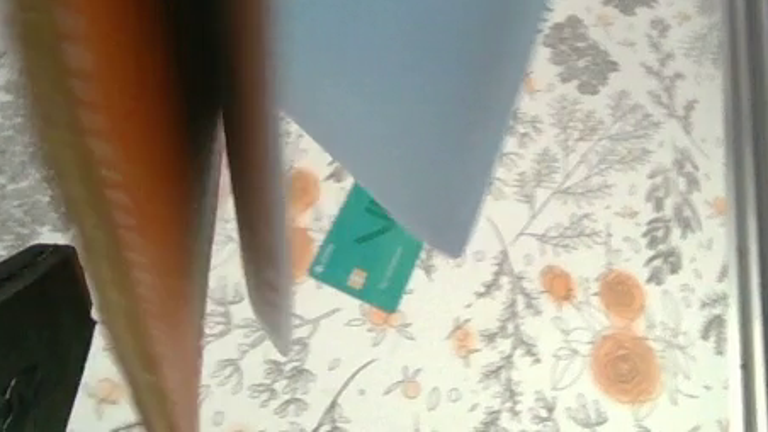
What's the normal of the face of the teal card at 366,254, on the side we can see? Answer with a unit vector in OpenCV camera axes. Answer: x=0.12, y=-0.43, z=-0.89
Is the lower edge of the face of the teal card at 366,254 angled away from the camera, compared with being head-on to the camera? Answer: nope
